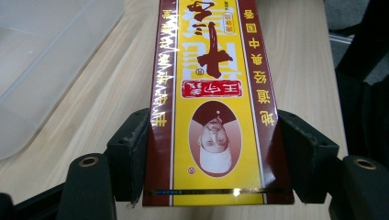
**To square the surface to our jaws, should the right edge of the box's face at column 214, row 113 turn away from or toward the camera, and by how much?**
Turn it 1° toward the camera.

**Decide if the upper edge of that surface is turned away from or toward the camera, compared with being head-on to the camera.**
Away from the camera.

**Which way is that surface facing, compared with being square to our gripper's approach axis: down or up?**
Up.

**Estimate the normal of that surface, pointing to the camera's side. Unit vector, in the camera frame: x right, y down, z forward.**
x=0.01, y=-0.42, z=-0.91

